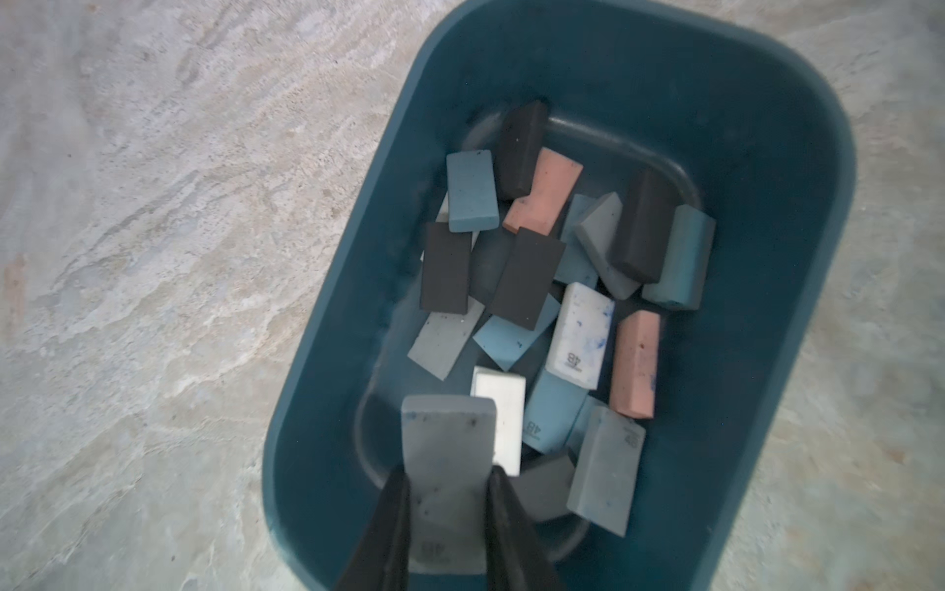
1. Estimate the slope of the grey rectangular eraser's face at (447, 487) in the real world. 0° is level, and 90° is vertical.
13°
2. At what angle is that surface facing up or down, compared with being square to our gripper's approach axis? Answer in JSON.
{"direction": "up", "degrees": 22}
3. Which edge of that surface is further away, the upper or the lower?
the lower edge
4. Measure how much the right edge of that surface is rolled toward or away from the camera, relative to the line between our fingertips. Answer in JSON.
{"direction": "away", "degrees": 2}
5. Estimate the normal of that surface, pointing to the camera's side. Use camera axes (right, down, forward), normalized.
[0.08, 0.09, -0.99]
